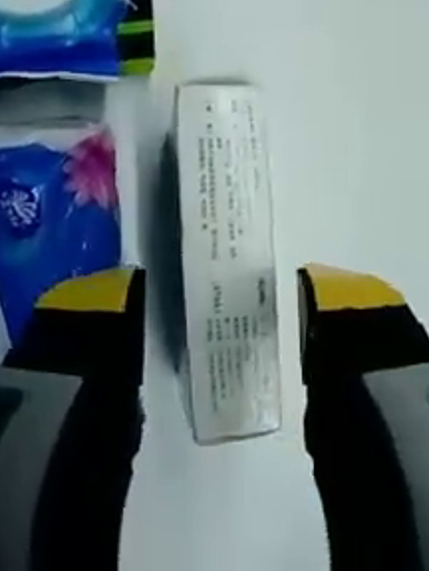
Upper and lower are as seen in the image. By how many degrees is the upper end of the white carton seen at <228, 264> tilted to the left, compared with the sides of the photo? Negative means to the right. 3
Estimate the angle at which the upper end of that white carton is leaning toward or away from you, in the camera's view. 7° toward
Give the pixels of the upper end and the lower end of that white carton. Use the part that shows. <219, 81> and <238, 443>
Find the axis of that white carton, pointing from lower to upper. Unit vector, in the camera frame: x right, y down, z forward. [-0.05, -0.99, -0.15]
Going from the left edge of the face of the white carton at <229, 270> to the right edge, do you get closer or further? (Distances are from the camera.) Further
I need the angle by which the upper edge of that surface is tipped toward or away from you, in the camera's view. 6° toward
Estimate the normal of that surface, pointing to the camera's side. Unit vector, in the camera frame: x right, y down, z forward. [0.16, 0.14, -0.98]
